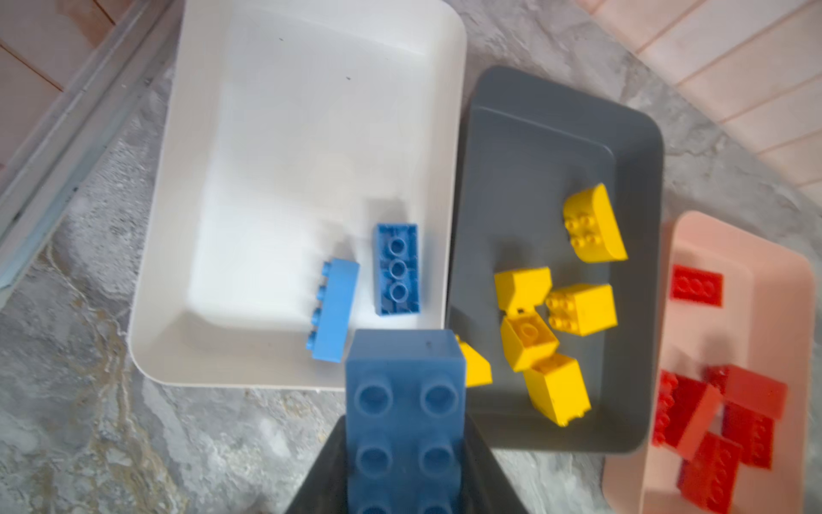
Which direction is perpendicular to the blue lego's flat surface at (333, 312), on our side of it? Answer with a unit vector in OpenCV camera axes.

x=0.26, y=-0.07, z=-0.96

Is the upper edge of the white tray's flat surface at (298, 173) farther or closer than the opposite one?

farther

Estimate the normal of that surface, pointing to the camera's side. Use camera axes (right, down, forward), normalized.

x=0.23, y=-0.09, z=-0.97

